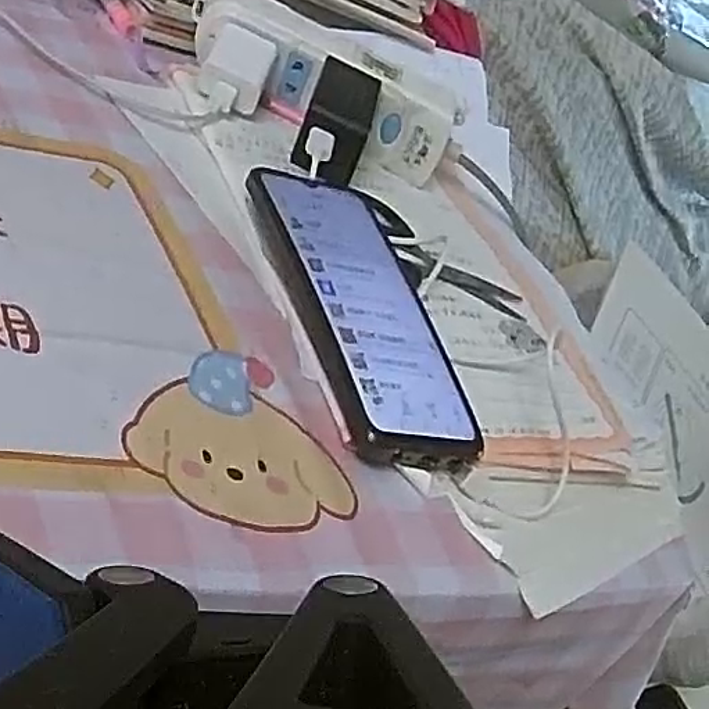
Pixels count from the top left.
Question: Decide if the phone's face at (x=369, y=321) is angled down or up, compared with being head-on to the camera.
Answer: Up.

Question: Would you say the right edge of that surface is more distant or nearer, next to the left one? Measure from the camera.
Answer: More distant.

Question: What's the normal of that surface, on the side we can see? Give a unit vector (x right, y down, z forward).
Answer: (0.54, -0.66, -0.52)

